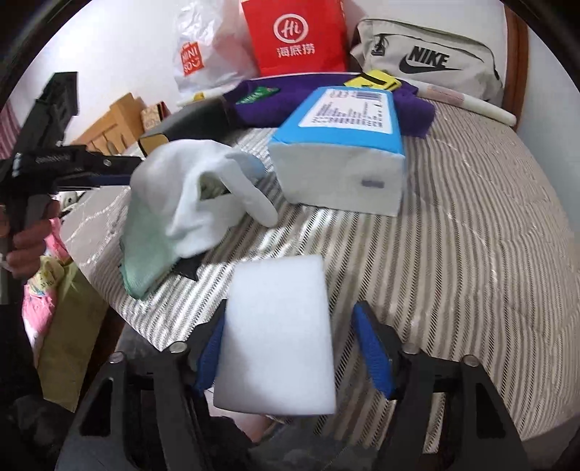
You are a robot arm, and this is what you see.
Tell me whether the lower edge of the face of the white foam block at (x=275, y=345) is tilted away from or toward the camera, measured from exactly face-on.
Toward

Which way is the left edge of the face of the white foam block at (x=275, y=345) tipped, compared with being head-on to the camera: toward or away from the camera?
Away

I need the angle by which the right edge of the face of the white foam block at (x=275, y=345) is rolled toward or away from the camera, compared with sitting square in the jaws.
Toward by 8 degrees

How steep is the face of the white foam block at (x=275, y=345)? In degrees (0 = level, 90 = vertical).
4 degrees

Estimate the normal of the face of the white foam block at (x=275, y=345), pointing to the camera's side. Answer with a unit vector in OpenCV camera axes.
[-0.15, -0.67, -0.73]

